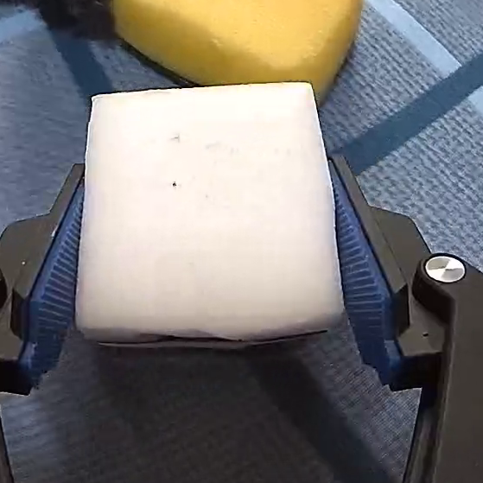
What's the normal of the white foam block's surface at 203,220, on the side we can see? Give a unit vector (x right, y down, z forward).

x=0.03, y=-0.32, z=-0.95

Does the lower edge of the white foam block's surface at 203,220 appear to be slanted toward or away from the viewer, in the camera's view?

toward

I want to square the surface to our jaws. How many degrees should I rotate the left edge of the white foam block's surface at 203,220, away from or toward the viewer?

turn it toward the viewer by 2 degrees

